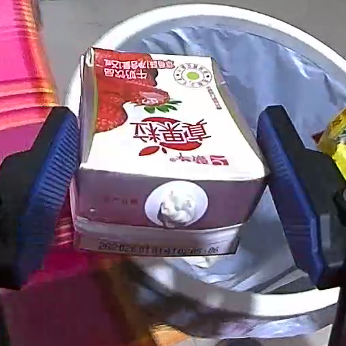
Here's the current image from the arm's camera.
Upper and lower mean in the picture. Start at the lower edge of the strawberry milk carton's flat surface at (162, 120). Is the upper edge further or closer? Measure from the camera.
further
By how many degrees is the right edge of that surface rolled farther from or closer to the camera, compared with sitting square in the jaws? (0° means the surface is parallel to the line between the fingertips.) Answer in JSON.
{"direction": "farther", "degrees": 8}
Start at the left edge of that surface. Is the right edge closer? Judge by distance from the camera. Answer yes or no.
no
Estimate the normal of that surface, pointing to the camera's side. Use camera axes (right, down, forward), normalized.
[0.16, -0.70, -0.70]
